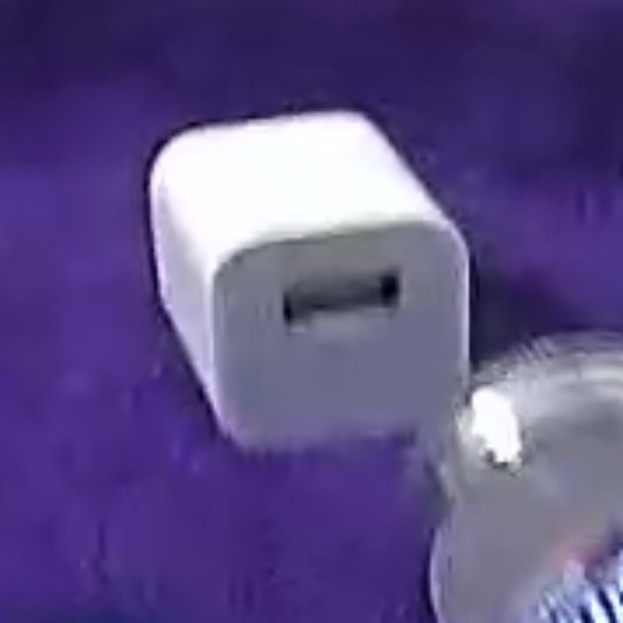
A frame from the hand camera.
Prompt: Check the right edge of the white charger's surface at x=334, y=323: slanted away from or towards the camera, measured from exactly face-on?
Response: Away

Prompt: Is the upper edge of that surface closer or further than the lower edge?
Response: Closer

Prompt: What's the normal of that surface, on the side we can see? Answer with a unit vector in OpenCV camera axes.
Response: [0.23, 0.42, -0.88]

